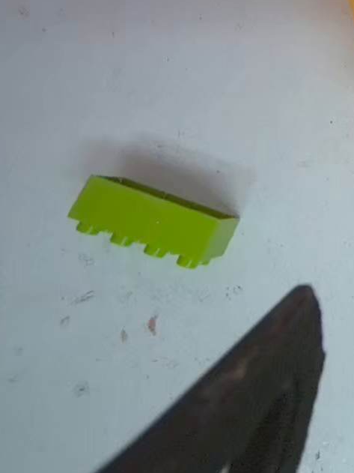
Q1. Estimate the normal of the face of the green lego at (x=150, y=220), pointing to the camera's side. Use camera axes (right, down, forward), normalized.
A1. [-0.36, 0.03, -0.93]

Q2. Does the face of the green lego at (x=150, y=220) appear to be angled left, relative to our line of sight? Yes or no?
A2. Yes

